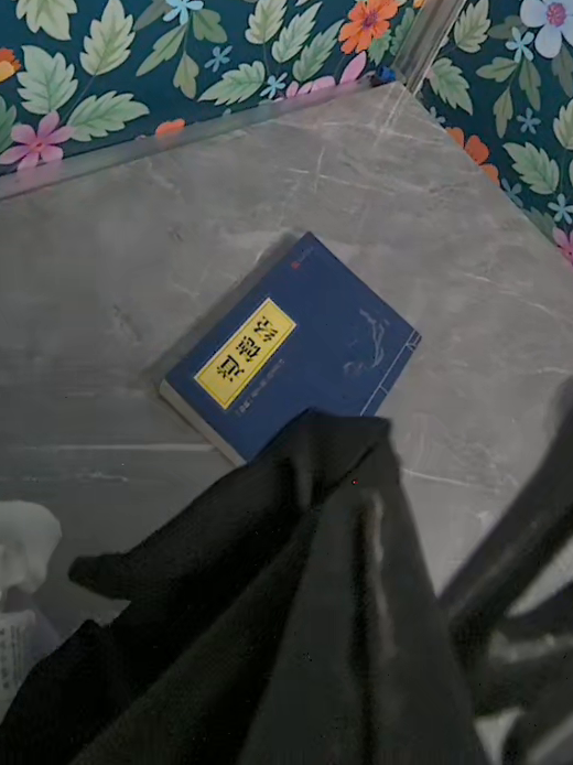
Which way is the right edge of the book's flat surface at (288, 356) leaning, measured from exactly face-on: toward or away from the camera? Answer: Away
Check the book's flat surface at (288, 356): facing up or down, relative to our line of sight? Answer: Up
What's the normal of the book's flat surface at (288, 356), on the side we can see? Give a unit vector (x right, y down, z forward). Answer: (0.36, -0.45, -0.82)
